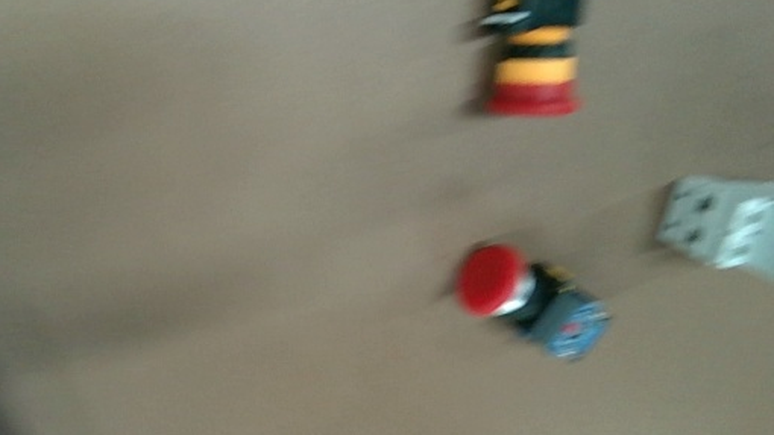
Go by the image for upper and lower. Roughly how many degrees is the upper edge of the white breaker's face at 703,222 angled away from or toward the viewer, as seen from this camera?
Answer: Away by 3 deg
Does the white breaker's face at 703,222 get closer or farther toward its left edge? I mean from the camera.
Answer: Farther
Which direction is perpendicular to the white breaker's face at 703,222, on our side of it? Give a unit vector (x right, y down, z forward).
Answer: [-0.94, -0.03, -0.34]
